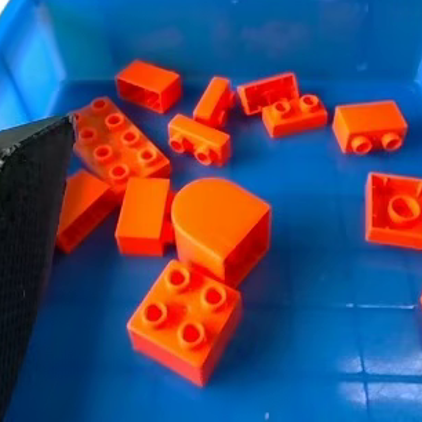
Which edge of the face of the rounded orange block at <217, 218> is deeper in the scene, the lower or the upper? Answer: The upper edge
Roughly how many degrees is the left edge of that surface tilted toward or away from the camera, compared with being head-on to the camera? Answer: Away from the camera by 2°
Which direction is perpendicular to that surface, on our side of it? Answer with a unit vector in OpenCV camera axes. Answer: [-0.04, -0.58, -0.81]
